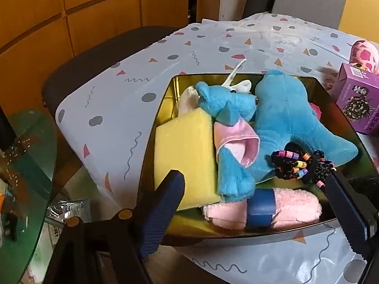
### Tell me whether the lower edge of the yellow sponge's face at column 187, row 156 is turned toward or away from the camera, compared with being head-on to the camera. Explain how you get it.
Normal (right, down, forward): (-0.48, -0.38, -0.79)
Result: Toward the camera.

